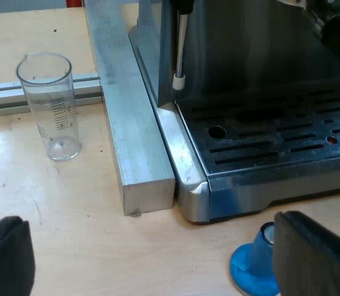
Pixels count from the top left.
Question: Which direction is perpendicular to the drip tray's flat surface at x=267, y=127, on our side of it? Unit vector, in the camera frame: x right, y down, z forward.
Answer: (0.06, -0.69, -0.73)

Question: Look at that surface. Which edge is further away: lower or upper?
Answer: the upper edge

